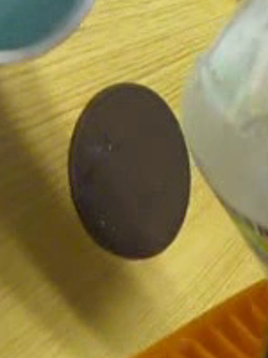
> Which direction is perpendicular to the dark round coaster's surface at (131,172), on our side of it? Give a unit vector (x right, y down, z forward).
x=0.71, y=0.03, z=-0.71
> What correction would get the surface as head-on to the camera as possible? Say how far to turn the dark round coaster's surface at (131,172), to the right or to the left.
Turn it 45° left
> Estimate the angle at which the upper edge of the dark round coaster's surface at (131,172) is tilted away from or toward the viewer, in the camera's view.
2° toward
